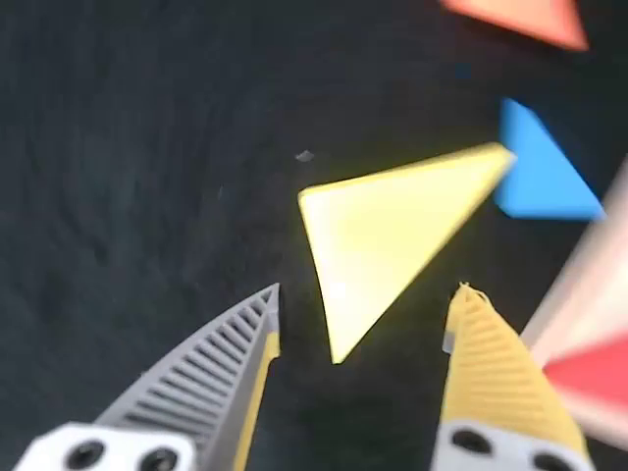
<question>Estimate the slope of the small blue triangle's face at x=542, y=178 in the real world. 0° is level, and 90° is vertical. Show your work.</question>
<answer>Normal (right, down, forward): (0.03, 0.39, -0.92)
Up: (0.04, 0.38, -0.92)
Result: 1°</answer>
